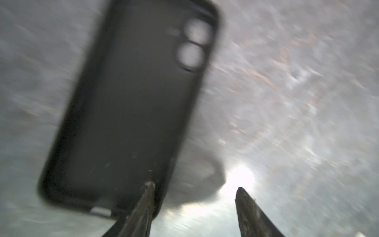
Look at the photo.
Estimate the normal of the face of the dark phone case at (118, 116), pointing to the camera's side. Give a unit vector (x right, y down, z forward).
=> x=0.13, y=0.09, z=-0.99
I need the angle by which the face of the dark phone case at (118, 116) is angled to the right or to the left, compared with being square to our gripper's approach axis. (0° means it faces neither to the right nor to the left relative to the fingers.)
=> 10 degrees to the right.
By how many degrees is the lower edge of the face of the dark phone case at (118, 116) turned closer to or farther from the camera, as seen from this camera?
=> 5 degrees farther from the camera.
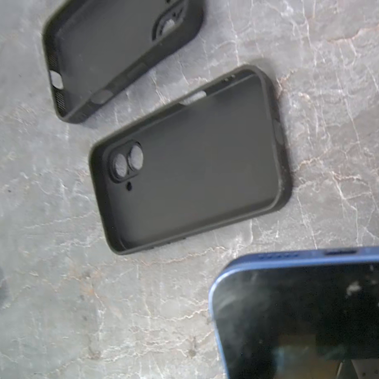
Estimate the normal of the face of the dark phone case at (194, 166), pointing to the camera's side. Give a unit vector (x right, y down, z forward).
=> x=-0.77, y=-0.06, z=-0.64
